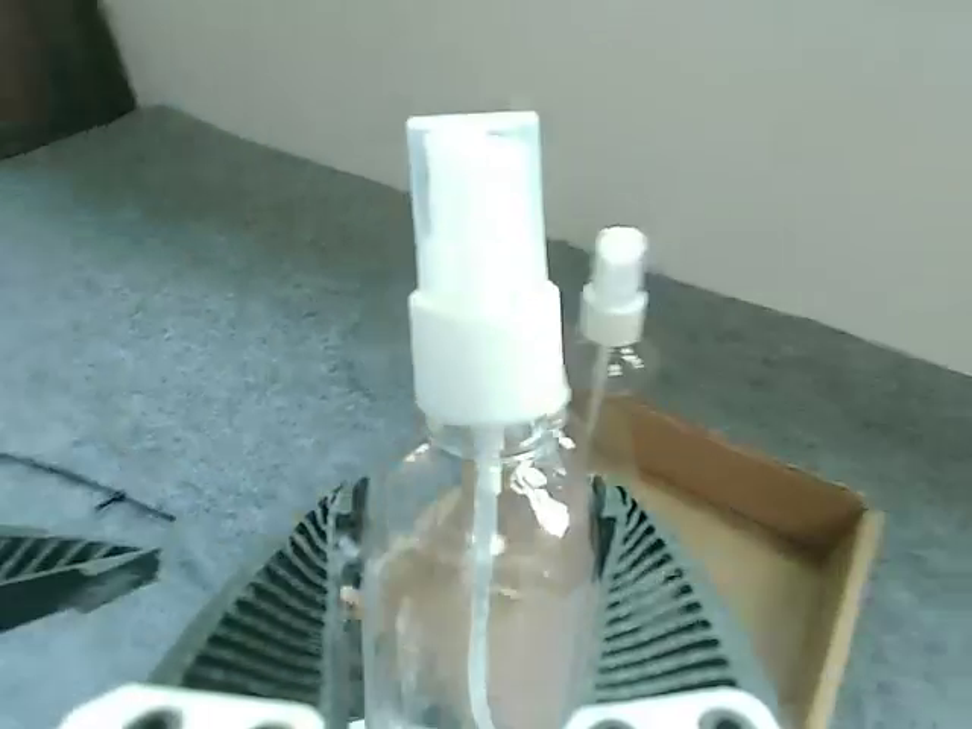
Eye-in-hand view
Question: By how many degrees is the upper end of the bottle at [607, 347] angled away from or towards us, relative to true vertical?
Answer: 0°

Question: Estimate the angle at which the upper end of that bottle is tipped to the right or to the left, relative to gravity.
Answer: left by 2°

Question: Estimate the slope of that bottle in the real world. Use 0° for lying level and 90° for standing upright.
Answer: 88°

